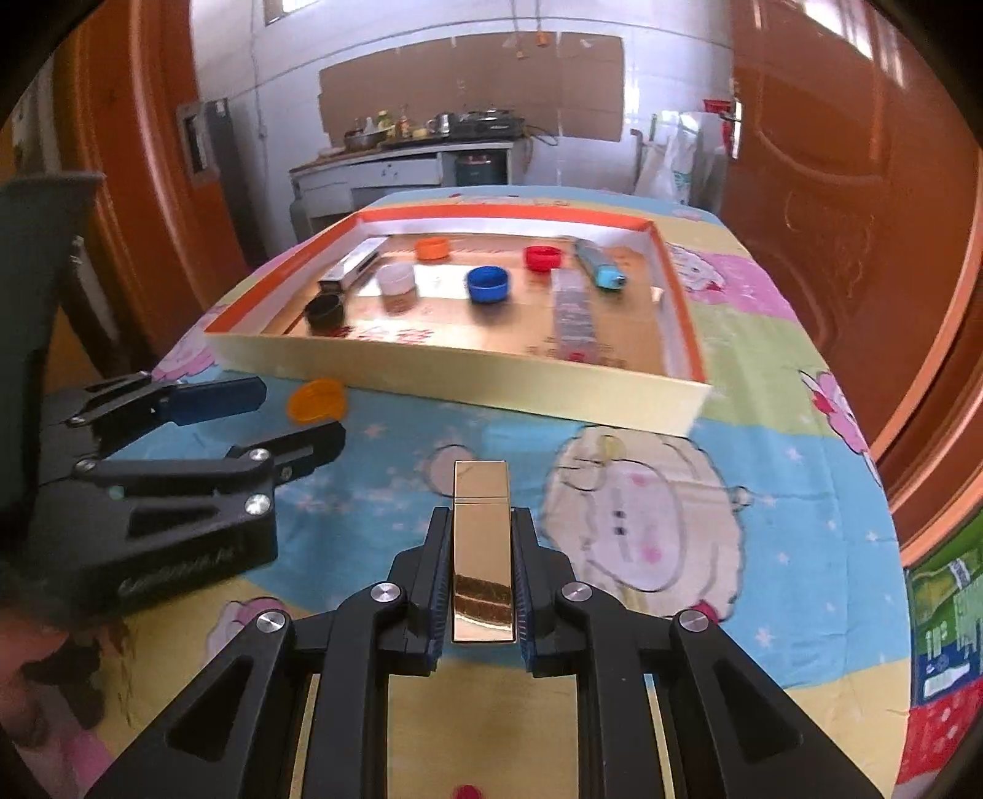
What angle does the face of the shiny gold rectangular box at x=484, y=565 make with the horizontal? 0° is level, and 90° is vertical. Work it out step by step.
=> Normal (right, down, forward): (-0.08, -0.60, -0.80)
Up: (-0.04, -0.71, -0.70)
Result: 9°
